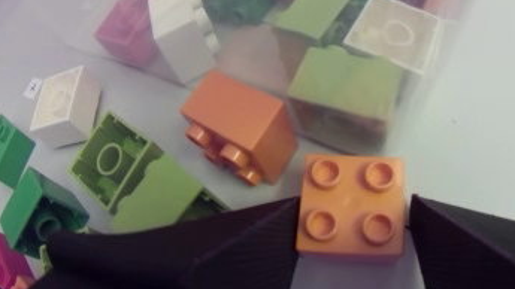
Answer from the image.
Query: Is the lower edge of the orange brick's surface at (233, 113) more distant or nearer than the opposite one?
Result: nearer
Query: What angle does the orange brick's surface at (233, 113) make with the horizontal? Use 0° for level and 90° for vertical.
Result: 3°
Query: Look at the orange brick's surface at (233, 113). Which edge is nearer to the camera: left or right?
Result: the right edge
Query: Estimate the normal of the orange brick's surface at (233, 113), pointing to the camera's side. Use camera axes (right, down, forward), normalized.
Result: [-0.27, -0.39, -0.88]
